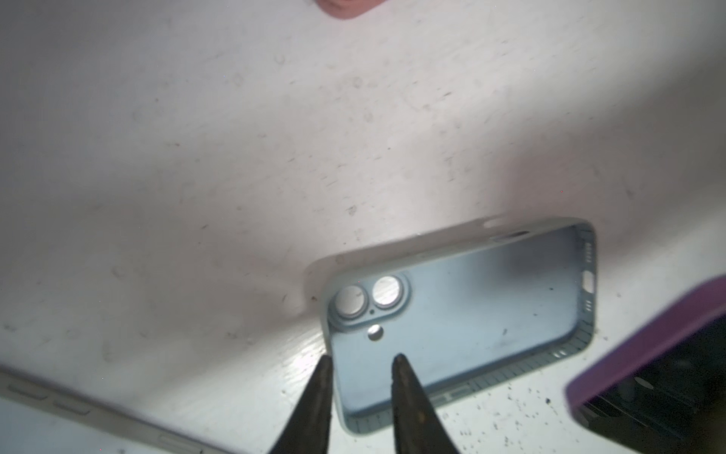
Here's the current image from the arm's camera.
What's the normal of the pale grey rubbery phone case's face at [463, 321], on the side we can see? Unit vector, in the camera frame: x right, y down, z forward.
[0.23, 0.16, -0.96]
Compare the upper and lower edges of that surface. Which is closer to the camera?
Upper
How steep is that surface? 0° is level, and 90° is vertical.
1 degree
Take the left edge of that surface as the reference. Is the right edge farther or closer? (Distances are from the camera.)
Farther
